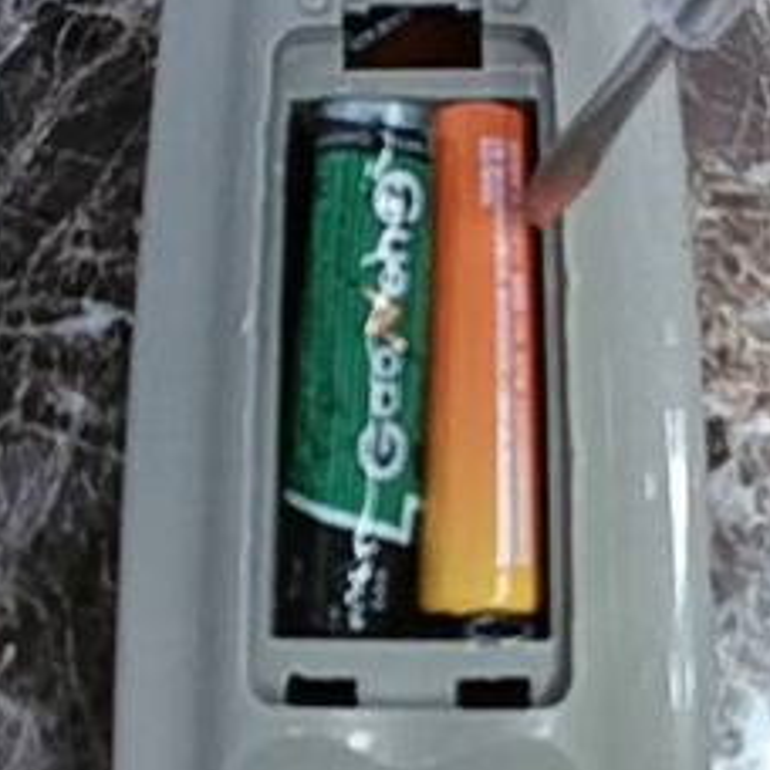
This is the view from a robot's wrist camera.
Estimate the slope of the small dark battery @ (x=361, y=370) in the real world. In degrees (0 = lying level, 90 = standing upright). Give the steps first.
Ends: upper (x=385, y=101); lower (x=338, y=640)
Axis, lower to upper (right, down, forward): [0.08, -0.97, 0.21]
Up: [0.05, -0.25, -0.97]
Result: 2°
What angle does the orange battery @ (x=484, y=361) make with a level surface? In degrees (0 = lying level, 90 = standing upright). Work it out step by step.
Ends: lower (x=486, y=616); upper (x=479, y=106)
Axis, upper to lower (right, down, forward): [-0.01, 0.97, -0.24]
Up: [0.05, -0.25, -0.97]
Result: 1°
